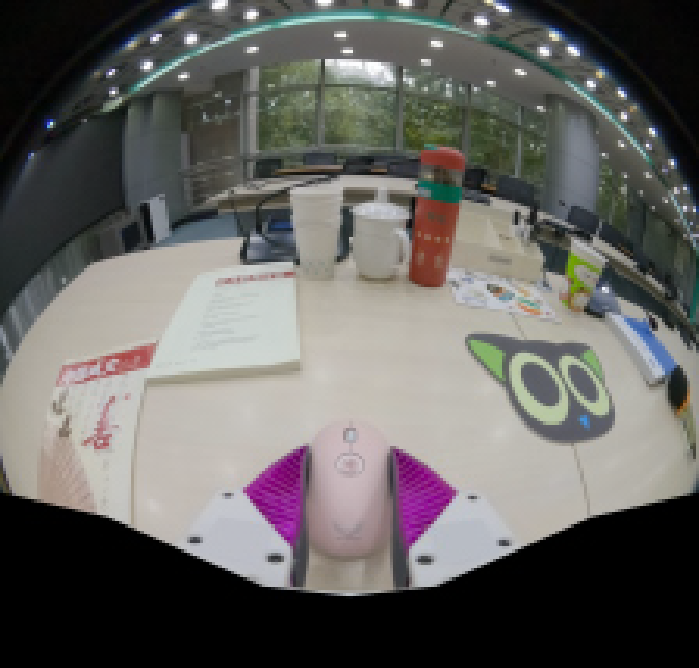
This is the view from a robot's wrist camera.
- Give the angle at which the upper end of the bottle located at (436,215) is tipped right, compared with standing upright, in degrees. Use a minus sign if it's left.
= 0
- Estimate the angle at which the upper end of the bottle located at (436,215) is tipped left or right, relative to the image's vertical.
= Right by 8 degrees.
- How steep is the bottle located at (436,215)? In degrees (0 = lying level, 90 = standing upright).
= 86 degrees.
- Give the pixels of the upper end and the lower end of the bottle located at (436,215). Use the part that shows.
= (444,146) and (424,286)
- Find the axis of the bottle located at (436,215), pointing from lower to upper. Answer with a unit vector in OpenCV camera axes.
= (0.05, -0.82, -0.56)
